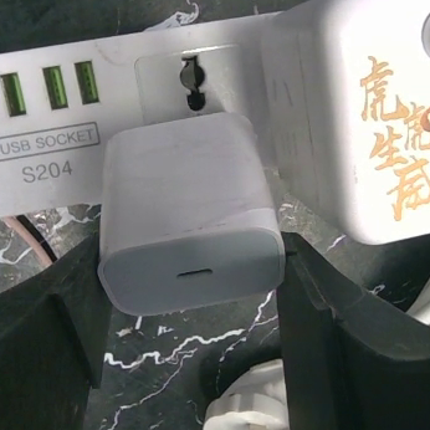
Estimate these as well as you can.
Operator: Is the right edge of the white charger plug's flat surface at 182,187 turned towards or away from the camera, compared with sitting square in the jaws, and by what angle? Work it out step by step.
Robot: Normal (right, down, forward): (-0.11, -0.66, -0.75)
Line between the fingertips: (1.00, -0.01, 0.00)
Result: 6° towards the camera
